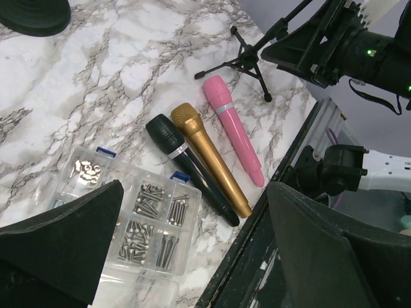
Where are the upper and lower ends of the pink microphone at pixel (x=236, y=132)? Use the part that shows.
(x=211, y=77) and (x=261, y=186)
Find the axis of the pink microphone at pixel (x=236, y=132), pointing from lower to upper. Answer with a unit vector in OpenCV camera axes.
(-0.42, -0.91, -0.05)
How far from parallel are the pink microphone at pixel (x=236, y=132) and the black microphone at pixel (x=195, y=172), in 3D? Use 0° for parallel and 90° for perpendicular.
15°
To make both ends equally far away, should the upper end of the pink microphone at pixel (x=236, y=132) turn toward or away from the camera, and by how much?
turn it away from the camera by 1°
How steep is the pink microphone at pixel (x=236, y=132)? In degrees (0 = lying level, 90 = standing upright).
4°
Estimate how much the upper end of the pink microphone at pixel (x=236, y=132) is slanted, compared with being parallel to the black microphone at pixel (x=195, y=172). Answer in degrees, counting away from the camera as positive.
11
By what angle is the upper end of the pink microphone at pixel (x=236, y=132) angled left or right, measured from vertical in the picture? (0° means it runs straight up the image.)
left by 25°
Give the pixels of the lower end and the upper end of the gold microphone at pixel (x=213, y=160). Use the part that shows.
(x=249, y=215) and (x=177, y=106)
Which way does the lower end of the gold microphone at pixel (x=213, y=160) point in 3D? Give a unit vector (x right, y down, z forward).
(0.55, 0.82, 0.15)
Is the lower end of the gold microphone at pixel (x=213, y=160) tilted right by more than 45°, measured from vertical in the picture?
no
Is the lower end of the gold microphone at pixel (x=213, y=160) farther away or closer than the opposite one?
farther away
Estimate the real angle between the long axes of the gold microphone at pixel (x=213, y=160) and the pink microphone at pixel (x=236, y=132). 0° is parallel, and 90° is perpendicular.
11°
